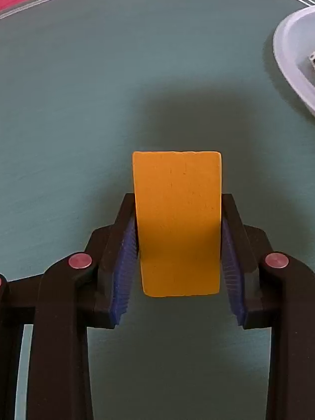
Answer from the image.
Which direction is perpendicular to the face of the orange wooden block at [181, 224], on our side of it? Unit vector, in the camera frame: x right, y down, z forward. [-0.06, 0.39, -0.92]
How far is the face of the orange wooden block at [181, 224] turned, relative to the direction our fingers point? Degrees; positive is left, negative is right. 0
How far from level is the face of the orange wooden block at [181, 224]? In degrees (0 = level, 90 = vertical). 51 degrees
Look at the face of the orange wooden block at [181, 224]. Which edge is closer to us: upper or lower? upper
